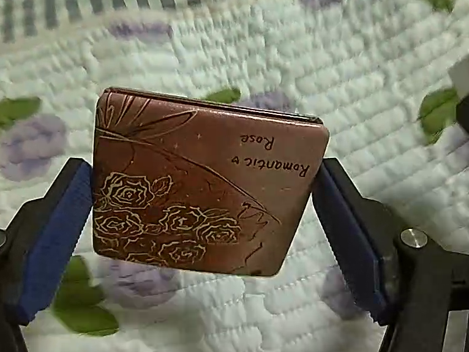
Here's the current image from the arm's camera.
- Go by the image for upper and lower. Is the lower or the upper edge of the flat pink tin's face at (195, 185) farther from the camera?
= The lower edge
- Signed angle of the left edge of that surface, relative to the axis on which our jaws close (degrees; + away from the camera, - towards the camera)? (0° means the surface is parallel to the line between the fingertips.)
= 2
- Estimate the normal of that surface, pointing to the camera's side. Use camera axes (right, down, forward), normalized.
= [0.06, 0.49, -0.87]
